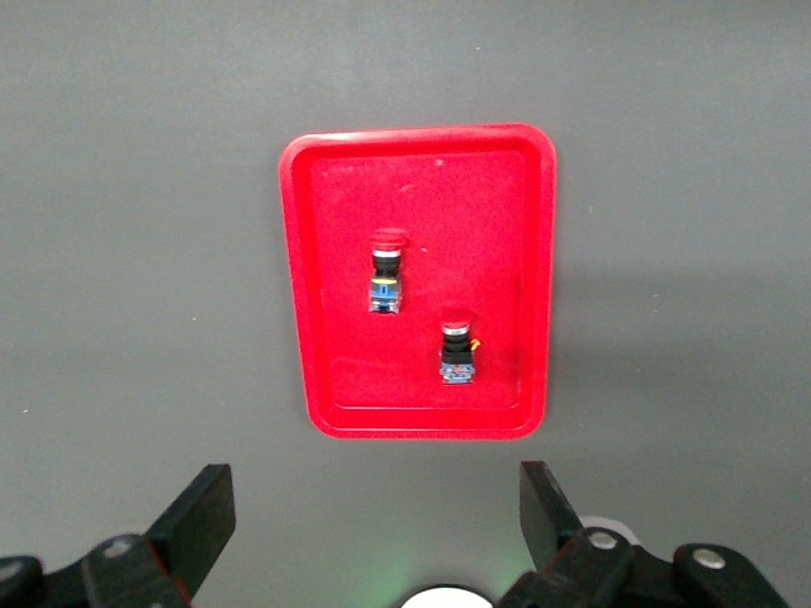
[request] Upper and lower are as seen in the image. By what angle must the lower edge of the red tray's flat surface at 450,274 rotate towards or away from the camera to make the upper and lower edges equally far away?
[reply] turn it 15 degrees towards the camera
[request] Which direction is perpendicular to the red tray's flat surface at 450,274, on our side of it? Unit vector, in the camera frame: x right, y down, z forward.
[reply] x=-0.09, y=0.31, z=-0.95
